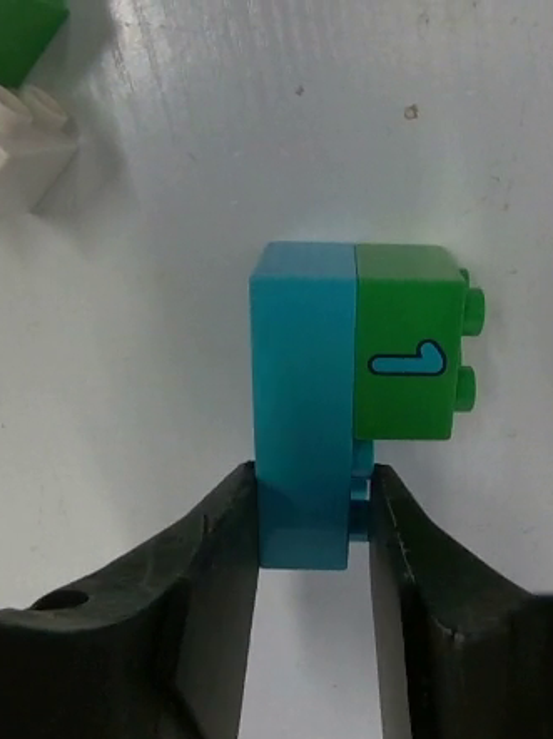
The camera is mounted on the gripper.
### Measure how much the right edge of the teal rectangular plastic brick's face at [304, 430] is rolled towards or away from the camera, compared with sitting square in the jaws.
0°.

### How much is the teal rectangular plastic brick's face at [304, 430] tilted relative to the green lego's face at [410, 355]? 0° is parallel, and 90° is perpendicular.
4°.

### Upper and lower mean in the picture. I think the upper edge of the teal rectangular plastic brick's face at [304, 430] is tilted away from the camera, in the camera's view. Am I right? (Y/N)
N

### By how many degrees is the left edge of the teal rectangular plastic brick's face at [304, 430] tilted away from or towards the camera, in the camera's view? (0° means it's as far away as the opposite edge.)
3° away from the camera.

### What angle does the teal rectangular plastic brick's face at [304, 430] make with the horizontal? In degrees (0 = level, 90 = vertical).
1°.

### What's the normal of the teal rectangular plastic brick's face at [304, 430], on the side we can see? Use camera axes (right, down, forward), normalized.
(-0.09, 0.38, -0.92)

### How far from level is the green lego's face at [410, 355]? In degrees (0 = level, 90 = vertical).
5°.

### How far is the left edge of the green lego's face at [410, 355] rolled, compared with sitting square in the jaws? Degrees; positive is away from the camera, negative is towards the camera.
-4

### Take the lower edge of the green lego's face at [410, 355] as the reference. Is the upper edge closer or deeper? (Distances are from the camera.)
Closer.

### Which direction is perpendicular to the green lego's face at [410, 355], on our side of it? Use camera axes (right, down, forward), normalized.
(-0.02, 0.36, -0.93)

